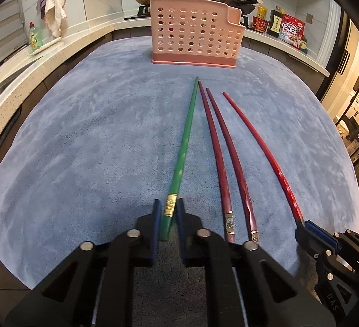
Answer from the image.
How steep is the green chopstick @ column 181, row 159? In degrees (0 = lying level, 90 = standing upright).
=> 0 deg
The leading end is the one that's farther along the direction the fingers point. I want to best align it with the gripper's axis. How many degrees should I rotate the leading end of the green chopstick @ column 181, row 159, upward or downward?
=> turn it downward by 44 deg
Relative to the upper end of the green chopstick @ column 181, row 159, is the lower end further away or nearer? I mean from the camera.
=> nearer
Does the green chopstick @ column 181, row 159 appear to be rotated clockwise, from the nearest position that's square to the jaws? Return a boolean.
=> true
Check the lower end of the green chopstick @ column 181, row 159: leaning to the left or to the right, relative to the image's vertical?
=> to the left
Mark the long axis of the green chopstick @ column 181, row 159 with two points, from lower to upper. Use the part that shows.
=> column 162, row 240 and column 197, row 77
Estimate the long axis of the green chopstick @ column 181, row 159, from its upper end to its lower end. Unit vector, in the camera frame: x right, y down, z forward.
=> (-0.19, 0.84, -0.51)
